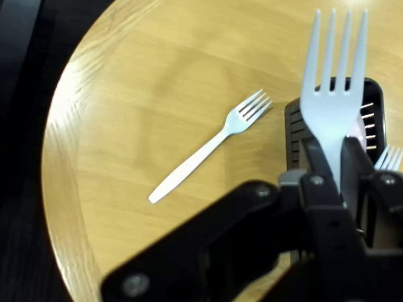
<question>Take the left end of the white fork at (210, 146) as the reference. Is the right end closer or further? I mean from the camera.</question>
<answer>Further</answer>
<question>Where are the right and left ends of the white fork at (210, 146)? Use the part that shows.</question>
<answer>(267, 95) and (149, 201)</answer>
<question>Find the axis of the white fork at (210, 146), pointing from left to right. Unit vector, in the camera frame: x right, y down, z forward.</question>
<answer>x=0.73, y=-0.66, z=0.14</answer>
